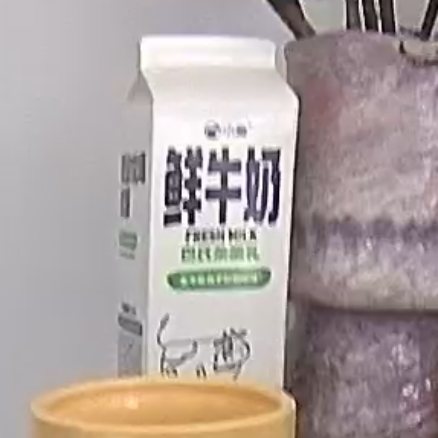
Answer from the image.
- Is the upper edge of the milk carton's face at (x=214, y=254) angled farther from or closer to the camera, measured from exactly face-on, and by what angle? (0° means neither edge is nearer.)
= Closer by 3°.
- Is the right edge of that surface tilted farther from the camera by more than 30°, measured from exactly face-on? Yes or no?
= No.
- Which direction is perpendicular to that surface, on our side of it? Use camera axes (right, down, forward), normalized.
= x=0.29, y=0.03, z=-0.96
